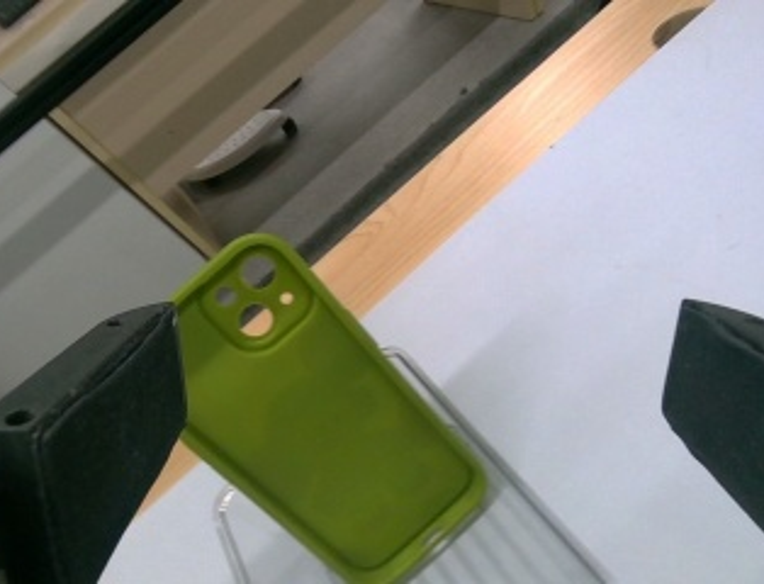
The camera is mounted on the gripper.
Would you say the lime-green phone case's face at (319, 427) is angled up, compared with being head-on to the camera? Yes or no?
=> no
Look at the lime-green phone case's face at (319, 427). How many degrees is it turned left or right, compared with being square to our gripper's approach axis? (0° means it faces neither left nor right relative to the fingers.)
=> 13° right
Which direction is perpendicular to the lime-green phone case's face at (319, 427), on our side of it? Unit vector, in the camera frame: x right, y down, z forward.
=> (0.25, 0.22, -0.94)
